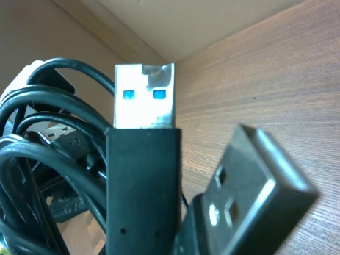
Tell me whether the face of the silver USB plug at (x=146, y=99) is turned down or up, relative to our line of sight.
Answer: up
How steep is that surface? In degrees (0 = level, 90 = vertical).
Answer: 64 degrees
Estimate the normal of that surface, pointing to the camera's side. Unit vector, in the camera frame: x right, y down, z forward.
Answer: [0.07, -0.20, -0.98]
